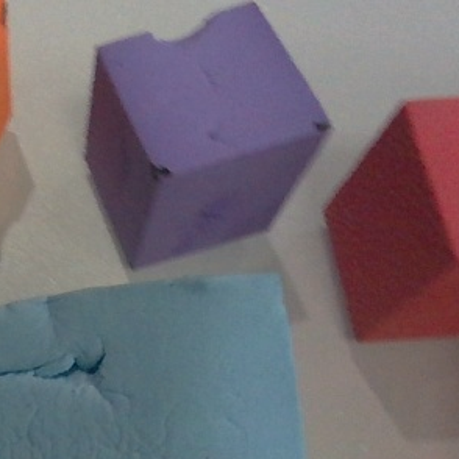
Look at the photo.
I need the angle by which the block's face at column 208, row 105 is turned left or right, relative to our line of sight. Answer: 12° right.
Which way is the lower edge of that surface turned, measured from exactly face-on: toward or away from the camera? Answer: Toward.
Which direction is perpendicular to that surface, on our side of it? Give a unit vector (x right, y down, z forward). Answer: [0.21, -0.51, -0.83]
